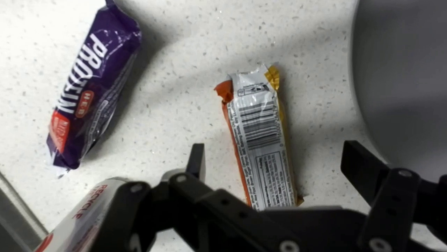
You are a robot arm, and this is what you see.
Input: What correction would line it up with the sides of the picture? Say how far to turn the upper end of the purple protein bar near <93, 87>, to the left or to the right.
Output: Turn it 22° left
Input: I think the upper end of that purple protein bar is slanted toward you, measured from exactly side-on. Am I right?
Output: Yes
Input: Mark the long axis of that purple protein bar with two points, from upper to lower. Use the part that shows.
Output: <126, 7> and <60, 169>
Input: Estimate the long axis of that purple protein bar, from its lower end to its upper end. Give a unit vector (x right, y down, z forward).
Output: x=0.52, y=-0.77, z=-0.37
